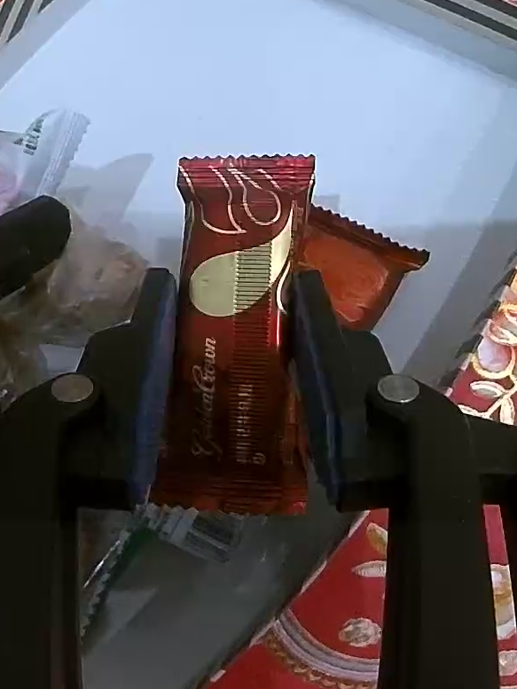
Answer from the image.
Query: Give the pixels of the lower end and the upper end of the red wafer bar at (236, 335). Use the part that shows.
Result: (230, 512) and (241, 155)
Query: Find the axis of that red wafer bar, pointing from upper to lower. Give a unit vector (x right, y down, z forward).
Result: (-0.02, 0.99, -0.12)
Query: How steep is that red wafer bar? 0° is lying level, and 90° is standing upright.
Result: 3°
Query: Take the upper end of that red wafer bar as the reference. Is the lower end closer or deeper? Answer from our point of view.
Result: closer
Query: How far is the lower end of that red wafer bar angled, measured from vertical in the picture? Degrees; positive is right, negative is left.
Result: -2
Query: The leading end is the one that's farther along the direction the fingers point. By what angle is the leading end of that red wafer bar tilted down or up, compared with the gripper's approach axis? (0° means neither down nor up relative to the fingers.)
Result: up by 49°
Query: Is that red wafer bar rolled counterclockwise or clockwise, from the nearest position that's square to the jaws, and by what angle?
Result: clockwise by 2°
